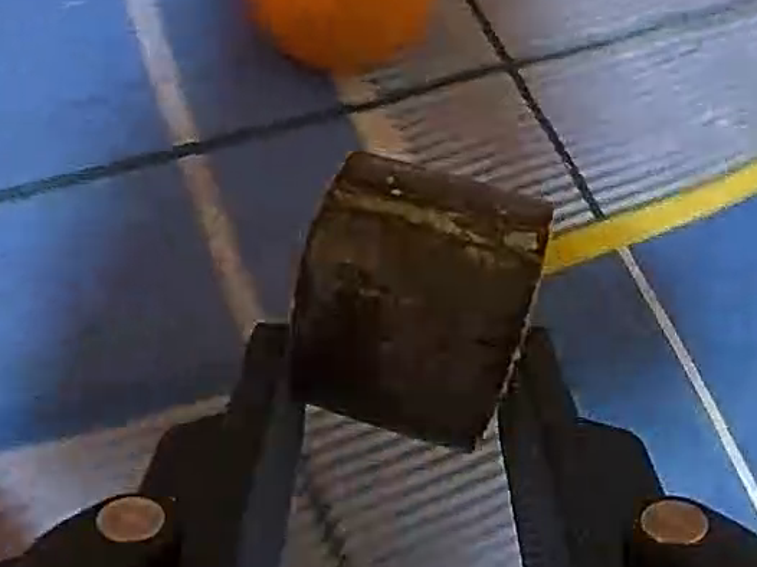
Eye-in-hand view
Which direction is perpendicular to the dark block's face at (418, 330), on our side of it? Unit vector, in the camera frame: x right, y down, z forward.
x=-0.19, y=0.35, z=-0.92
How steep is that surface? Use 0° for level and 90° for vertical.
47 degrees
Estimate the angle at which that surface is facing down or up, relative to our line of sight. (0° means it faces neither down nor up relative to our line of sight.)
down by 24 degrees
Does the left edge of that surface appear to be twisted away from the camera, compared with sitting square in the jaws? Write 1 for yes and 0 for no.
1
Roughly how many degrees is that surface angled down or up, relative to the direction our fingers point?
up by 5 degrees
